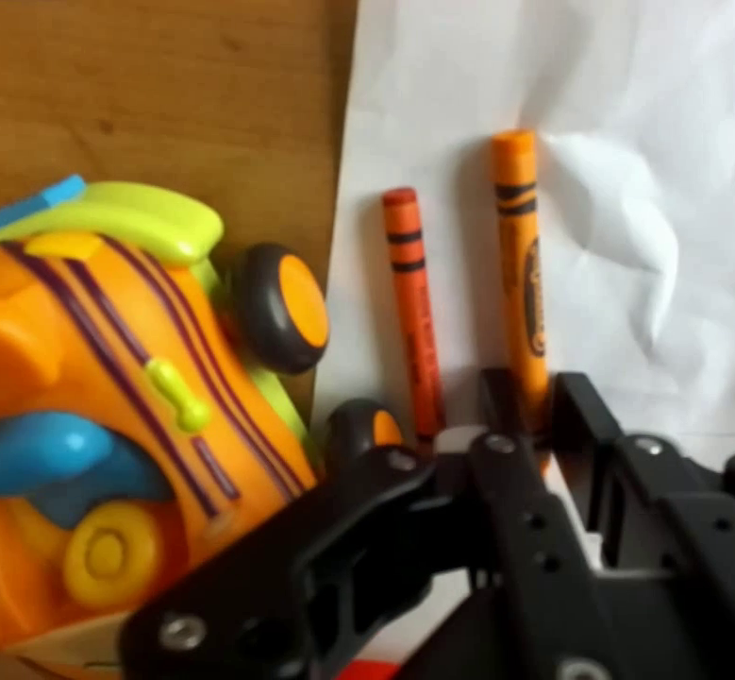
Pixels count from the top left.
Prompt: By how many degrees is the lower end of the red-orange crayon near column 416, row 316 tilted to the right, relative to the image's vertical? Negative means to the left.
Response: 8

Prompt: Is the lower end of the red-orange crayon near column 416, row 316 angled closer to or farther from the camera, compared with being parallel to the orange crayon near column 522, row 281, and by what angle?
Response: Farther by 1°

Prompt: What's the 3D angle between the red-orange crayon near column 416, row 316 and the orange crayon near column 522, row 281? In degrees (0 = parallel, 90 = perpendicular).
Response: 1°

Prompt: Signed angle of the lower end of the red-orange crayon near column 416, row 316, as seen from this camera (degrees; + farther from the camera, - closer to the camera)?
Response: 26

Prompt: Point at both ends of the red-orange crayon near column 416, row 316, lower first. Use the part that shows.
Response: column 433, row 442 and column 399, row 188

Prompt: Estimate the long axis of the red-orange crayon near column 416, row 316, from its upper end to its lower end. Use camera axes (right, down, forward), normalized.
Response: x=0.15, y=0.89, z=0.44

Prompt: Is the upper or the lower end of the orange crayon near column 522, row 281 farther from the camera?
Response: Lower

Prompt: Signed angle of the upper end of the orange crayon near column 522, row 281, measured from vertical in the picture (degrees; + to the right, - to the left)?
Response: -4

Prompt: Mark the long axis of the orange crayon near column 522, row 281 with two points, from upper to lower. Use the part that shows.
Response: column 511, row 130 and column 532, row 427

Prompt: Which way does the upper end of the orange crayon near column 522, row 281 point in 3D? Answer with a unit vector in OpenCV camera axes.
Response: x=-0.17, y=-0.89, z=-0.43

